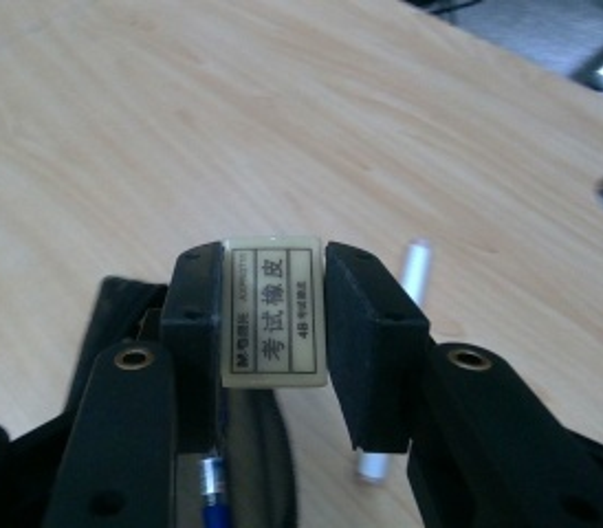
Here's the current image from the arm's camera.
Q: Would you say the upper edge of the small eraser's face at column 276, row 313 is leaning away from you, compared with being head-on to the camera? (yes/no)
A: Yes
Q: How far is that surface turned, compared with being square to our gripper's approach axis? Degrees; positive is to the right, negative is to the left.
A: 0
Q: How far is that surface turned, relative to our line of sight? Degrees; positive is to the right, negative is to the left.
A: 6
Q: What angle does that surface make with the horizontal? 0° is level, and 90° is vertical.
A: 16 deg
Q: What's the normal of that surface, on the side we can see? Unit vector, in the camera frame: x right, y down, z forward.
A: x=0.15, y=-0.29, z=-0.95
